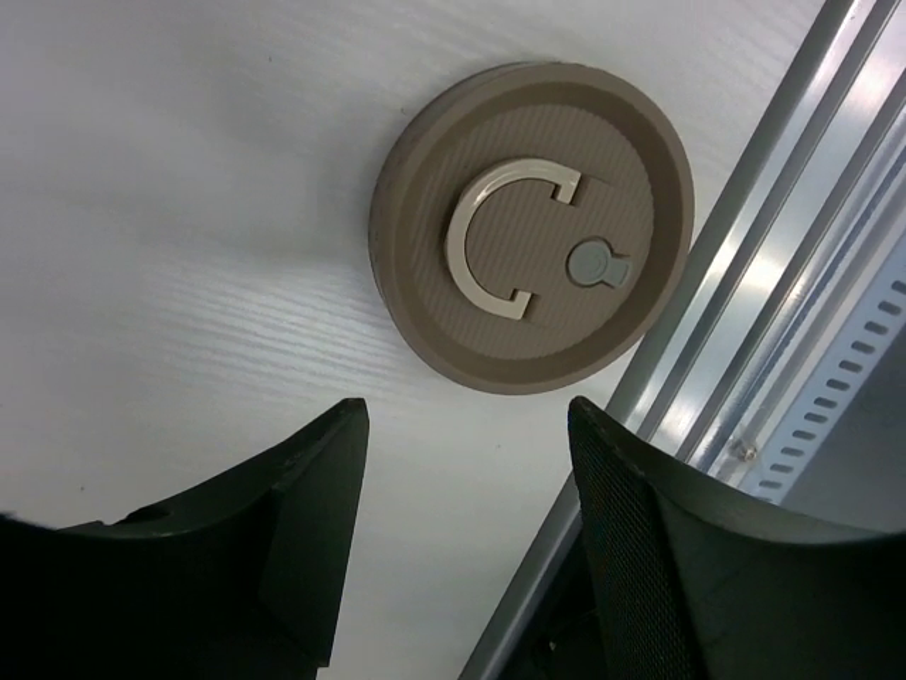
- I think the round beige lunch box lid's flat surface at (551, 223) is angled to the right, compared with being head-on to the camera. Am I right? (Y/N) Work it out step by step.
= Normal (right, down, forward): (0.29, 0.40, -0.87)
Result: Y
